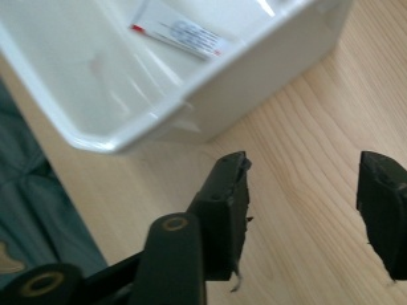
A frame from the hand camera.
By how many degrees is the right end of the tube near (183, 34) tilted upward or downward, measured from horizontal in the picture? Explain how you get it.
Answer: Ends: right (227, 52); left (133, 15)
Result: downward by 22 degrees
